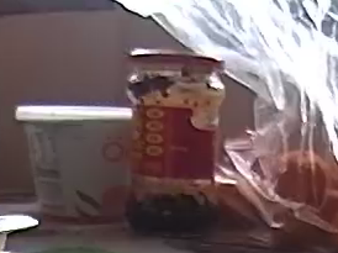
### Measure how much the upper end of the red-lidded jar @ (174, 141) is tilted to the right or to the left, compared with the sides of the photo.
0°

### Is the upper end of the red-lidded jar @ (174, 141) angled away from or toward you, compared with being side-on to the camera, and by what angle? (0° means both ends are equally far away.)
5° toward

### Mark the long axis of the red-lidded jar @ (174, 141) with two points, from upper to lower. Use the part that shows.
(174, 50) and (174, 232)

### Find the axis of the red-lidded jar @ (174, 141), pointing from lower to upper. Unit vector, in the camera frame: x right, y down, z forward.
x=0.02, y=-1.00, z=-0.06

